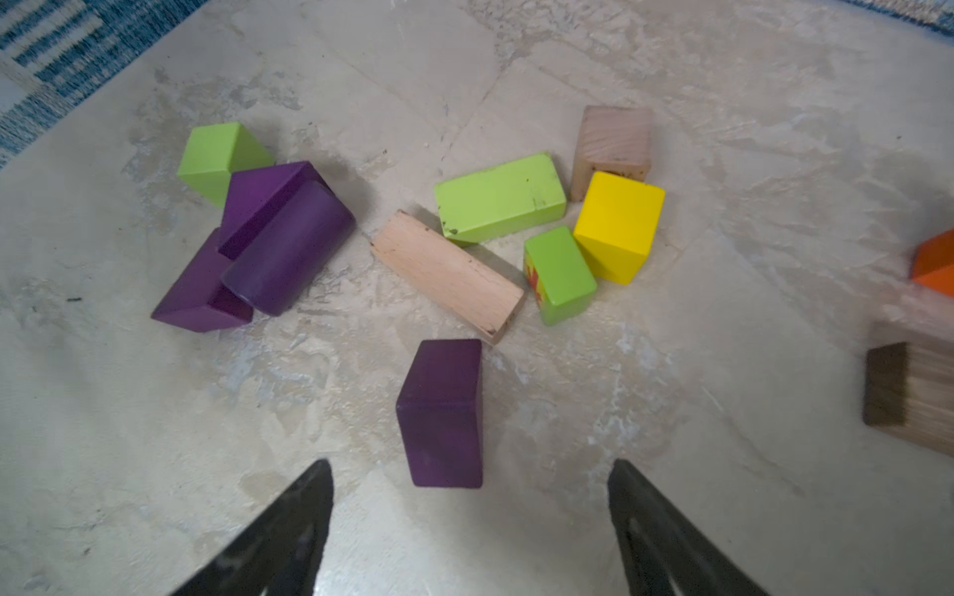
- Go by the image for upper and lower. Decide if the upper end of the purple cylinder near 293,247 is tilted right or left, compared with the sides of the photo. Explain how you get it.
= Ends: upper 334,194; lower 250,305
Result: Right.
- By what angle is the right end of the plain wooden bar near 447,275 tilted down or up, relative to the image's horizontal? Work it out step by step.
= Ends: right 511,320; left 381,228
Result: 35 deg down.
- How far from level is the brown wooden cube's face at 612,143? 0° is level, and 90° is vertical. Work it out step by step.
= Normal (right, down, forward): (-0.11, -0.32, -0.94)
Up: (-0.10, -0.34, -0.94)
Result: 1 deg.
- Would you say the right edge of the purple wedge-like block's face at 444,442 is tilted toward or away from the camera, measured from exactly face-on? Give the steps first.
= Normal (right, down, forward): (-0.08, 0.44, -0.90)
Result: Toward.
